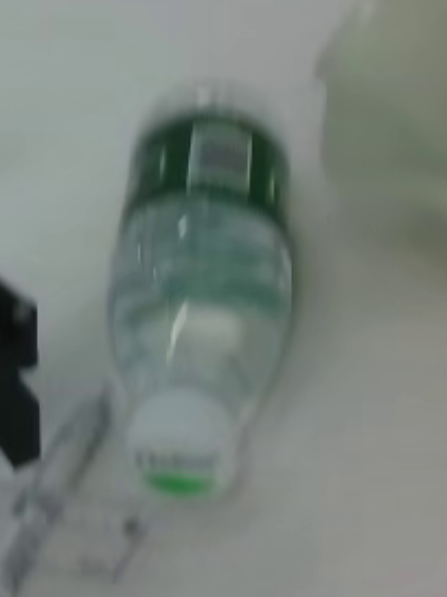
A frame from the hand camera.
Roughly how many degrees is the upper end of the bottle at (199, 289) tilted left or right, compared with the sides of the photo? 4 degrees right.
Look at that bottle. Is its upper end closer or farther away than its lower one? Farther away.
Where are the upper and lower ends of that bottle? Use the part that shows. (213, 83) and (185, 495)
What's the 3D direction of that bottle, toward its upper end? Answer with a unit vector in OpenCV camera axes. [0.05, -0.80, 0.59]
